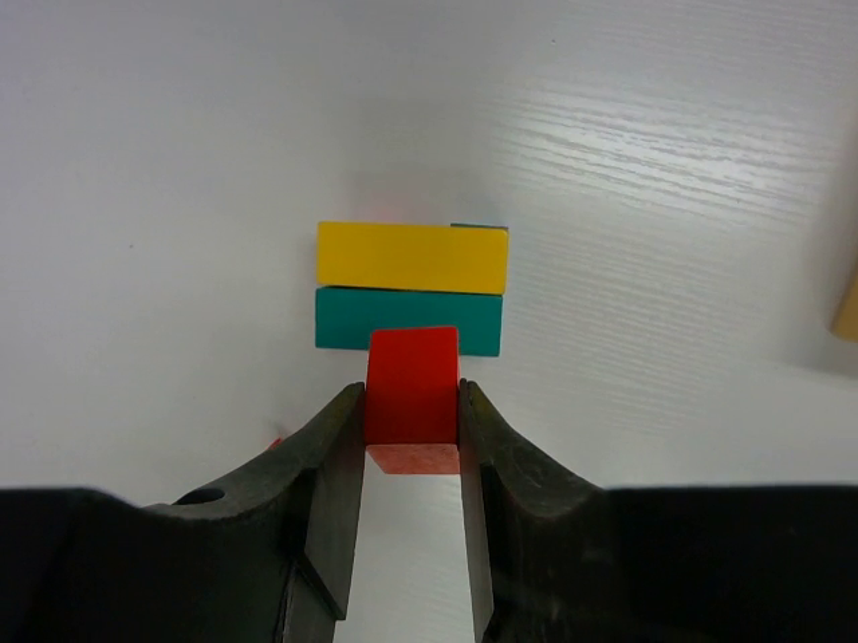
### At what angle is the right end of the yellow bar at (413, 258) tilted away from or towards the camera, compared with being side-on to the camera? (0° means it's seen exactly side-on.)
Towards by 8°.

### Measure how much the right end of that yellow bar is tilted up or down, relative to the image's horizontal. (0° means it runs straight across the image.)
0°.

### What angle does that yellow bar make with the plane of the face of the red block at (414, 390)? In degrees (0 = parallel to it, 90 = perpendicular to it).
2°.

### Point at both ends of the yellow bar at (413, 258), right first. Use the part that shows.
(507, 259) and (318, 258)

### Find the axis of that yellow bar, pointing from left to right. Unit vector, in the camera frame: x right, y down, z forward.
[0.99, 0.02, -0.10]

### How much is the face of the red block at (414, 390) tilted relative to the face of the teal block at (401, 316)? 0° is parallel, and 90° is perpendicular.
43°.

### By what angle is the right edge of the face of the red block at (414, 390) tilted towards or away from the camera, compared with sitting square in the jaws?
Towards by 5°.

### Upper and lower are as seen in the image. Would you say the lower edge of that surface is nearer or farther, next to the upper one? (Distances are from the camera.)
Nearer.

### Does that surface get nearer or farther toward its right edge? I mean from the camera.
Nearer.

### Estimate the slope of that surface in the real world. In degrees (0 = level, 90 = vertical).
43°.

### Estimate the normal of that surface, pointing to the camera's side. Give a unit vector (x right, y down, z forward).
[-0.11, -0.57, -0.82]

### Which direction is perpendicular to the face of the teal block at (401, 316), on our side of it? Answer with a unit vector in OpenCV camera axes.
[-0.09, 0.14, -0.99]

